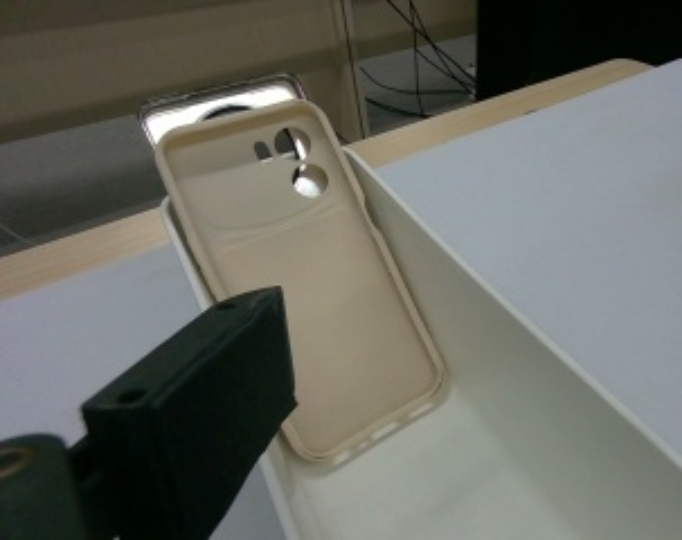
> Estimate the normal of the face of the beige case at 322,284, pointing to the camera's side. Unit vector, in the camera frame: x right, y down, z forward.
(0.09, -0.19, -0.98)
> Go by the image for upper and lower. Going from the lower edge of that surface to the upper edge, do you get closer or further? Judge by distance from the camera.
Further.
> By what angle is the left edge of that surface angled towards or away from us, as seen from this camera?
Towards by 3 degrees.
